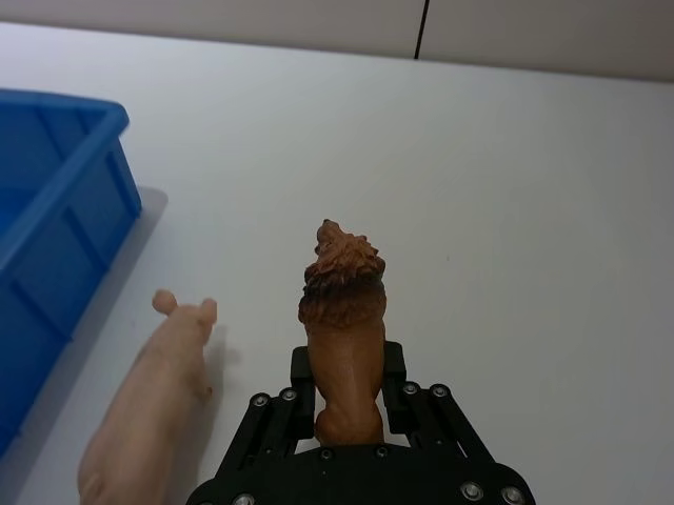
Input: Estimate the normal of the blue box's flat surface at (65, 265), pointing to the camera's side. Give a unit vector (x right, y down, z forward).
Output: [0.98, 0.16, 0.08]
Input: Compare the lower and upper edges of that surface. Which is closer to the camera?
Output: upper
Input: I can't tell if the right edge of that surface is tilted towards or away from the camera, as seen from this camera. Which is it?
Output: away
